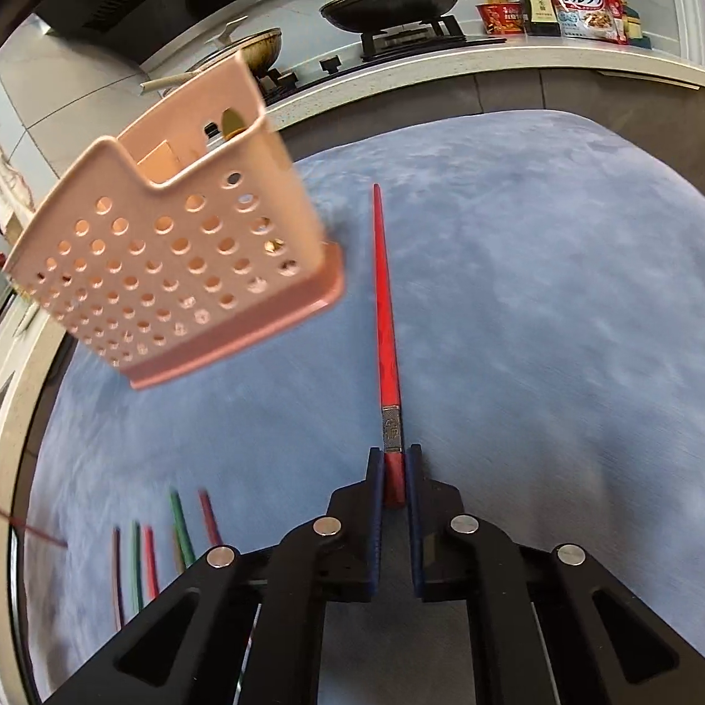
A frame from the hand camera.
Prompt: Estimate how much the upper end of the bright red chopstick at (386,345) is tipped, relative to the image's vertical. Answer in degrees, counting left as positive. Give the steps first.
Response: Ends: upper (376,184); lower (398,507)
Result: 4

